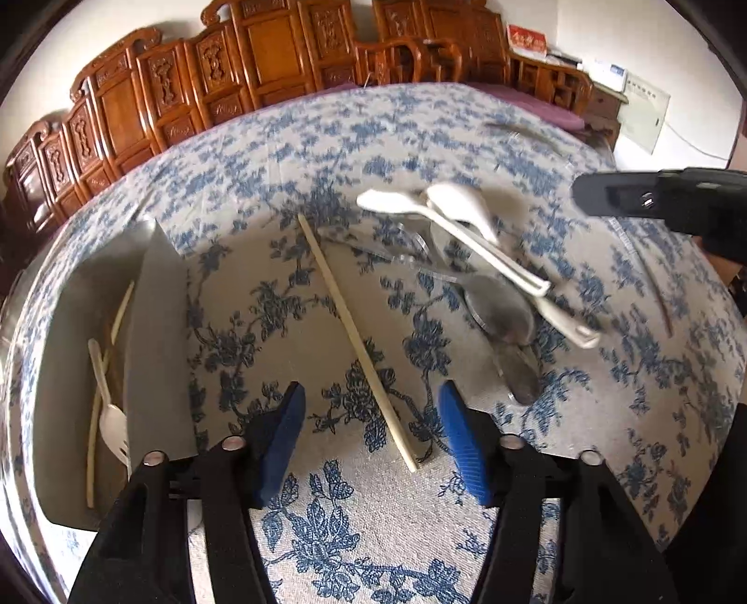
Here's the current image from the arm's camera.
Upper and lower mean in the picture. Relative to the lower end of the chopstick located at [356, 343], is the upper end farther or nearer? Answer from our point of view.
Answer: farther
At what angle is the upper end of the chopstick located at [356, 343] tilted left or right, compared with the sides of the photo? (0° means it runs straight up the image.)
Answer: 24 degrees left
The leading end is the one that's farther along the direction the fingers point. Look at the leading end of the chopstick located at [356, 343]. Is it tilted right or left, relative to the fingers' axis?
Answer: left
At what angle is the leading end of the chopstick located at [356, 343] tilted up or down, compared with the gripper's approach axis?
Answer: 40 degrees up
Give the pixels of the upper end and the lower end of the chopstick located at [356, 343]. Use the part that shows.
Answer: [301, 212] and [415, 471]
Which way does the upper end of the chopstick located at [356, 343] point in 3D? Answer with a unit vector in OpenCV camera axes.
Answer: x=-0.39, y=-0.74, z=0.56
